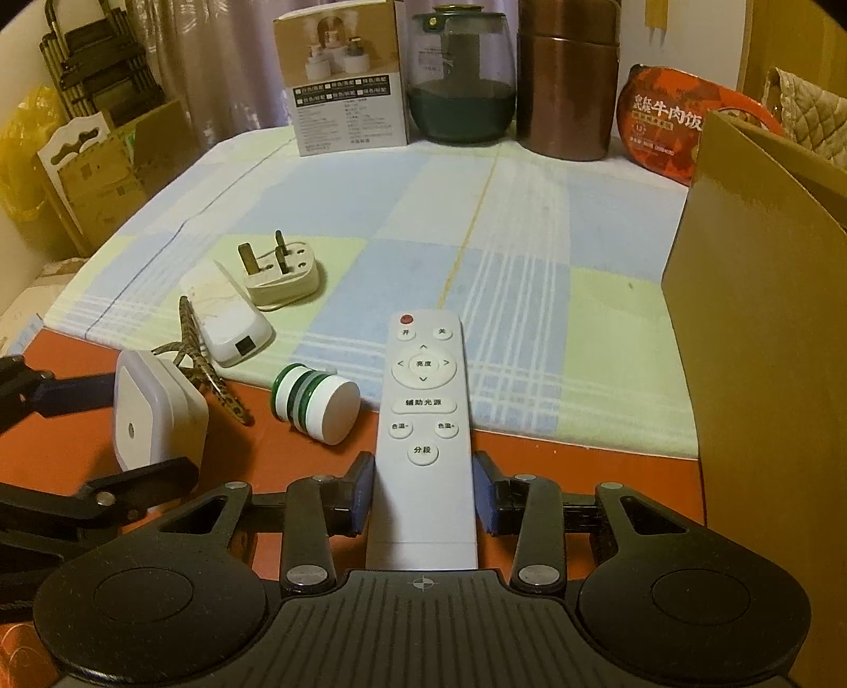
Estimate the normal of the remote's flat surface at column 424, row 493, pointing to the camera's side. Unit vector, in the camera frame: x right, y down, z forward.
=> [-0.01, -0.73, -0.68]
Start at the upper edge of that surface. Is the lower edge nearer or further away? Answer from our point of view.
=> nearer
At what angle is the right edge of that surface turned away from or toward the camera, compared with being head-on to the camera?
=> 0°
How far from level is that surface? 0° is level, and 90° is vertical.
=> 7°
